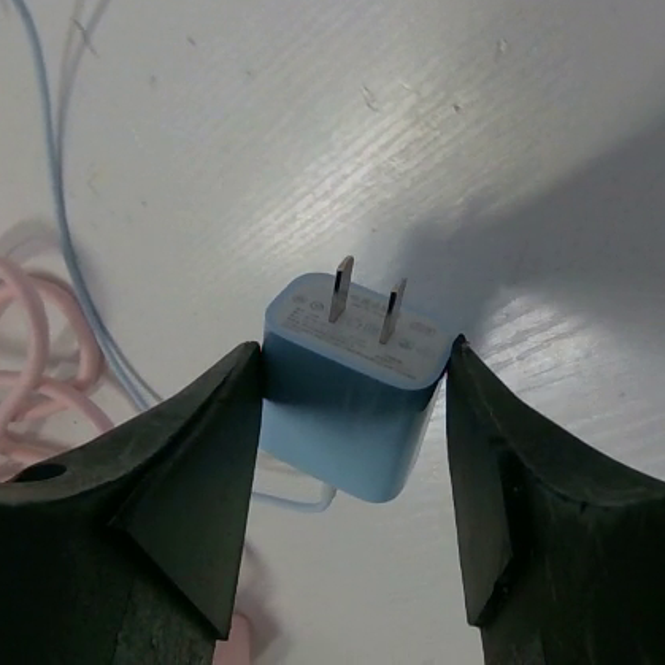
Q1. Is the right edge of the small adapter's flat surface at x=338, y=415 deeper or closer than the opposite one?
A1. closer

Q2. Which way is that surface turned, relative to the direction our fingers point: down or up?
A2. up

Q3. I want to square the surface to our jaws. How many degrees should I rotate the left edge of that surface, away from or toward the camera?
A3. turn it toward the camera by 18°

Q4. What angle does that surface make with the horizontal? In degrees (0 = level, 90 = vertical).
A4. 12°

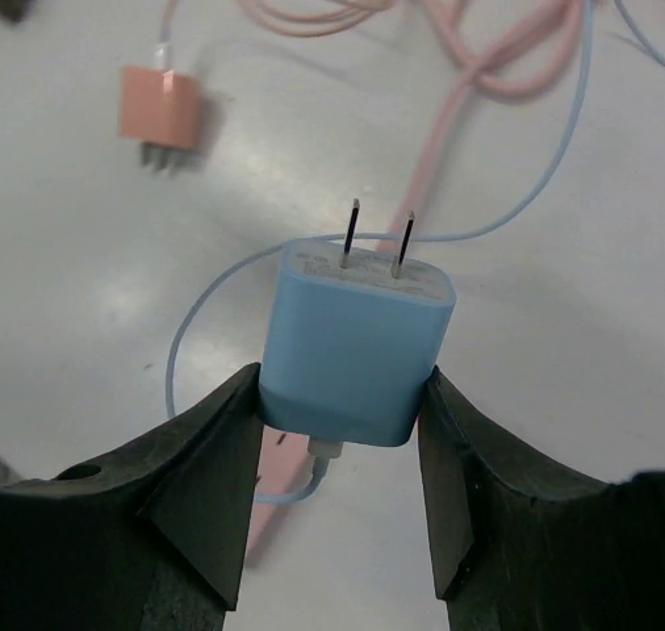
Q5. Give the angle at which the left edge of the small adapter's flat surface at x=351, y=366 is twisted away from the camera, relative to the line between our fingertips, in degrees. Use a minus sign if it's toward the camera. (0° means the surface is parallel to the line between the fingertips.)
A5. 0

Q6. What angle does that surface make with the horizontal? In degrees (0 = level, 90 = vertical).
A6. 31°

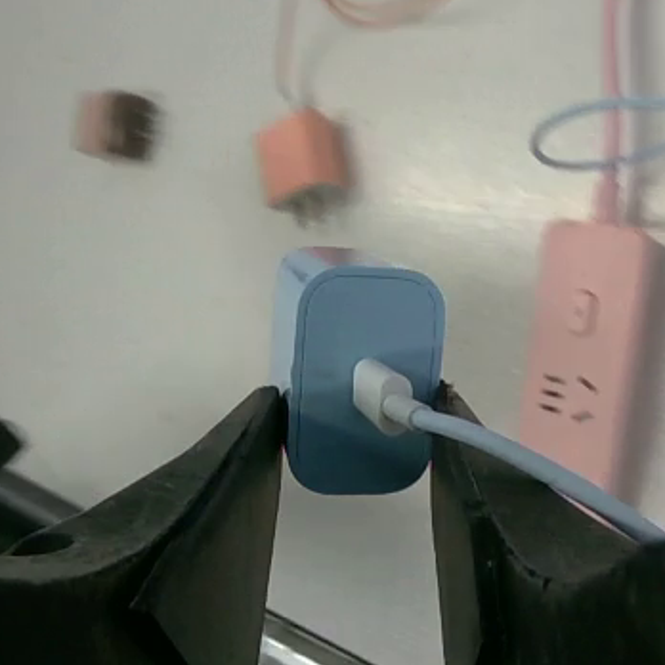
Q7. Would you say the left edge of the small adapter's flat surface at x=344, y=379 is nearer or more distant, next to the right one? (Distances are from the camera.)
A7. nearer

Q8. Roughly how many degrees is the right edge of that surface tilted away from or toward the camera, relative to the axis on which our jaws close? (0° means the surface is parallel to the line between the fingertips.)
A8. away by 12°

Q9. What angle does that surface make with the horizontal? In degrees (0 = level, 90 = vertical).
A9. 44°

